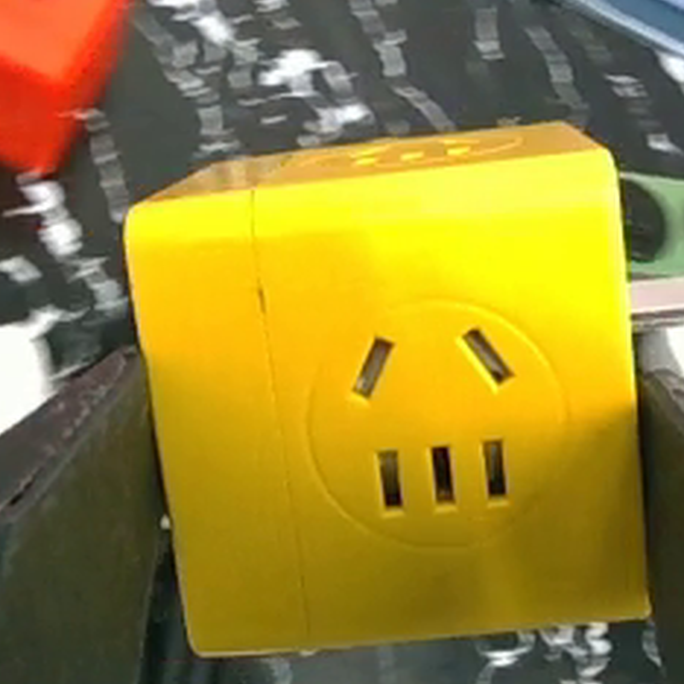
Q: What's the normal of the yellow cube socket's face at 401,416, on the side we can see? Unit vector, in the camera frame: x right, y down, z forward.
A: x=-0.07, y=0.24, z=-0.97
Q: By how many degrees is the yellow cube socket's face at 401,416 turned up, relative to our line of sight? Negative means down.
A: -17
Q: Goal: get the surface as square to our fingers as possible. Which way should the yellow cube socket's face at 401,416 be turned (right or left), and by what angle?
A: 0 degrees
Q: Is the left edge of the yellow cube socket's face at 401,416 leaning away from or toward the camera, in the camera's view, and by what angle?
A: Away from the camera by 1 degree
